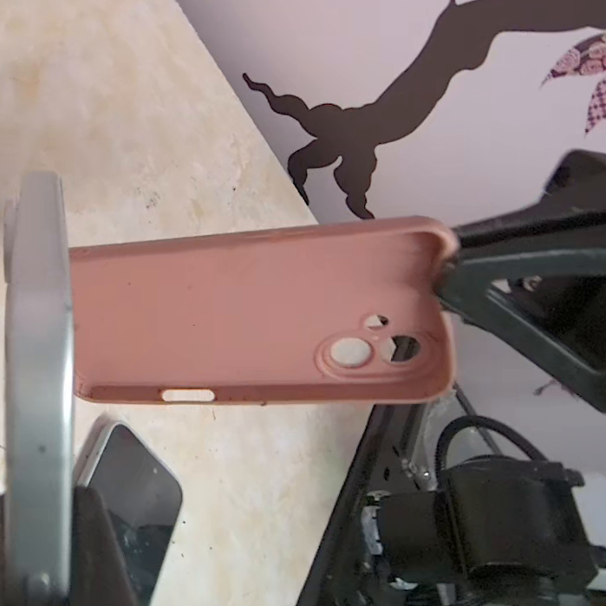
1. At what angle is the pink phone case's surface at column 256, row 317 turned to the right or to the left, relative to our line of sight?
6 degrees to the right
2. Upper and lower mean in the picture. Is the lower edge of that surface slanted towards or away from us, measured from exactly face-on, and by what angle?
41 degrees away from us
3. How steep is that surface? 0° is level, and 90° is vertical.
75 degrees
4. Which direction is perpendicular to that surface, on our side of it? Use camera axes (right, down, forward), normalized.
[0.14, 0.63, -0.76]
